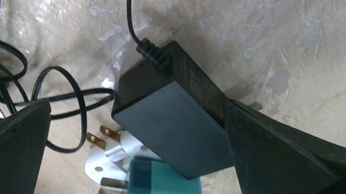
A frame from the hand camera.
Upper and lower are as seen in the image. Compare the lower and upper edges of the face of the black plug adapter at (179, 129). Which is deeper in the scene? lower
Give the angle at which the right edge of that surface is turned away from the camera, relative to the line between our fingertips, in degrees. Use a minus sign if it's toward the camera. -6
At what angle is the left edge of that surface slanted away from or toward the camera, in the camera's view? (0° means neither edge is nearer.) away by 1 degree
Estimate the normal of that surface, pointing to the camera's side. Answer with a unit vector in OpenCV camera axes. x=-0.02, y=0.67, z=-0.74
